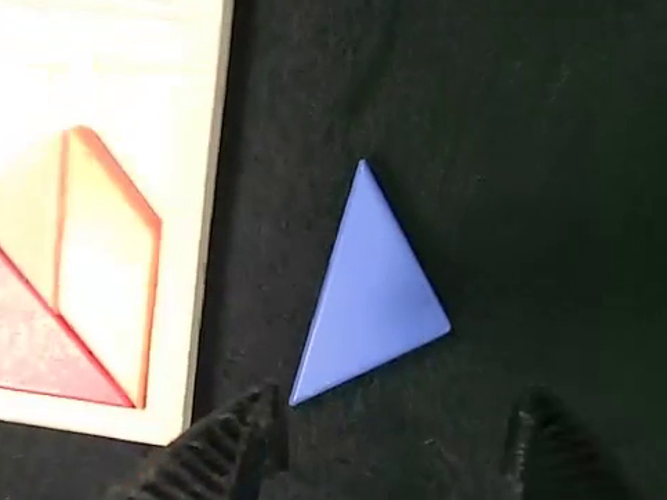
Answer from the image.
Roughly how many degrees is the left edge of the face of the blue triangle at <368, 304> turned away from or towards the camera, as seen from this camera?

0°

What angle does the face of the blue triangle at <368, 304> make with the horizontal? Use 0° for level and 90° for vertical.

1°

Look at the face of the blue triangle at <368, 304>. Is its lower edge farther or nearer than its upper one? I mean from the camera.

Farther

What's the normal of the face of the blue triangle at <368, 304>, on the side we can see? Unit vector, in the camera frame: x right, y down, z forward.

(-0.06, 0.13, -0.99)

